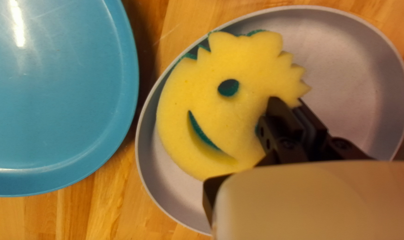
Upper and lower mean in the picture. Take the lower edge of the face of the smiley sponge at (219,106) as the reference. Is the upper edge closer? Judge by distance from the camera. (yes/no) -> Yes.
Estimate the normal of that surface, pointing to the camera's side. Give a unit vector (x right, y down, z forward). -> [0.04, 0.39, -0.92]
